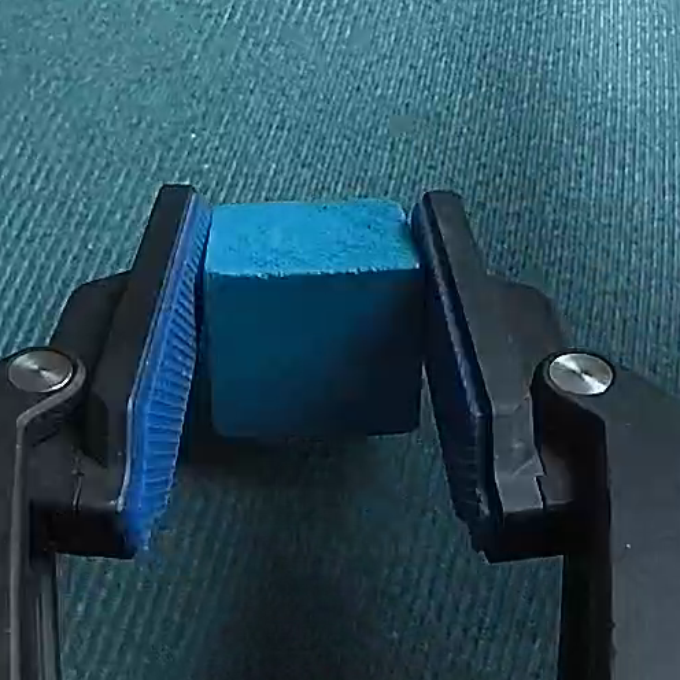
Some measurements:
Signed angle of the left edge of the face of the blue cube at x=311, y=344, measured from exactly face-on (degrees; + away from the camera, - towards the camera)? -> -2
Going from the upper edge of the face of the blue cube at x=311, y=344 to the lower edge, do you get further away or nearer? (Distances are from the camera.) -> further away
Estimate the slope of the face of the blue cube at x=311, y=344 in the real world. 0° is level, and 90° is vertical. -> 52 degrees
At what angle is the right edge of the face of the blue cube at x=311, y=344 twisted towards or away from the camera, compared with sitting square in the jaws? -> 0 degrees
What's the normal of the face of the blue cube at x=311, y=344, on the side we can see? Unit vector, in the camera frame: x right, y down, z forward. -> (0.06, 0.55, -0.83)
